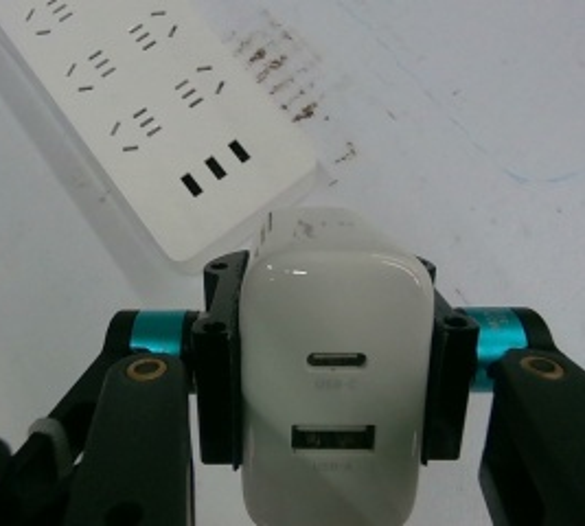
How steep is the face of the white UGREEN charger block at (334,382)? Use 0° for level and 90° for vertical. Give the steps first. Normal (right, down, forward): (0.04, 0.23, -0.97)
Up: (0.03, -0.23, -0.97)
Result: 26 degrees.
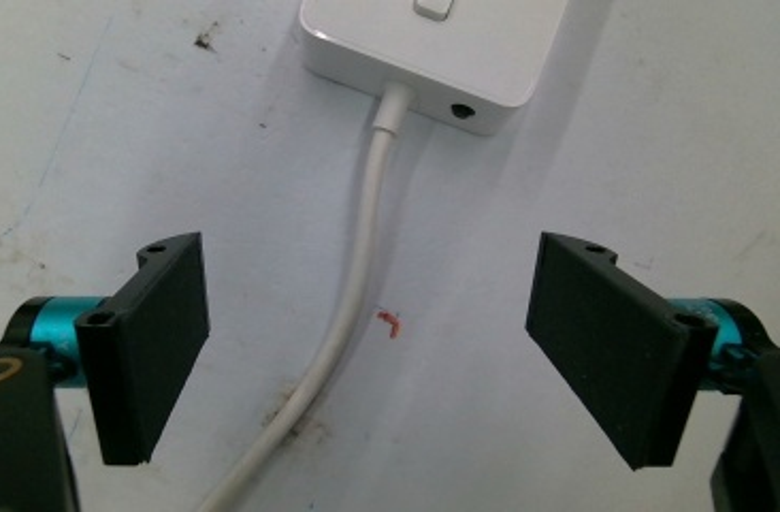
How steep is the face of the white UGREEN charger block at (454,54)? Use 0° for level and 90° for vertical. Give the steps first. Normal (right, down, forward): (0.14, -0.09, -0.99)
Up: (0.12, -0.08, -0.99)
Result: 1 degree.
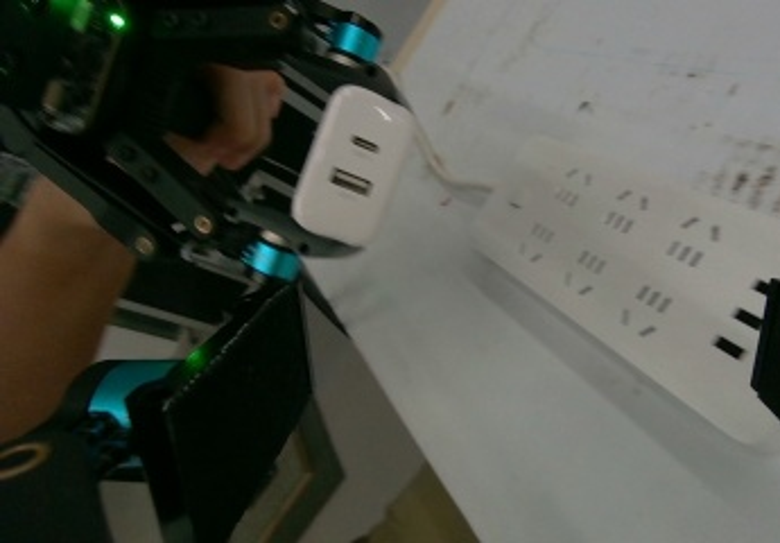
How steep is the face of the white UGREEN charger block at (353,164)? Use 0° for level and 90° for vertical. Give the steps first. Normal (right, down, forward): (0.14, 0.19, -0.97)
Up: (-0.76, -0.37, -0.54)
Result: 70 degrees.
